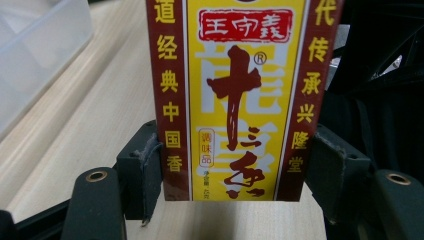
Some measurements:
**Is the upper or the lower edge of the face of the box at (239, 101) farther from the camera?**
The lower edge.

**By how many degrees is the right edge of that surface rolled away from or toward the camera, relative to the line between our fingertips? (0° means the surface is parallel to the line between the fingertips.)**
Toward the camera by 1°.

